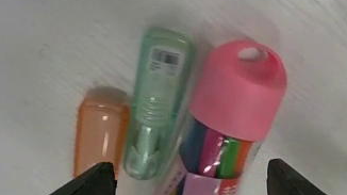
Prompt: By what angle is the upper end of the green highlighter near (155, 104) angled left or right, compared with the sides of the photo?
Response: Right by 13 deg

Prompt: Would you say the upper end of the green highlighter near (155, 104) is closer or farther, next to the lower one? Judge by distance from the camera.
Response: Closer

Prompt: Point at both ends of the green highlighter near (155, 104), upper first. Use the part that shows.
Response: (173, 30) and (139, 179)

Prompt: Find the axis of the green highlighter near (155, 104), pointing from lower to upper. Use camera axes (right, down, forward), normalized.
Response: [0.22, -0.89, -0.40]

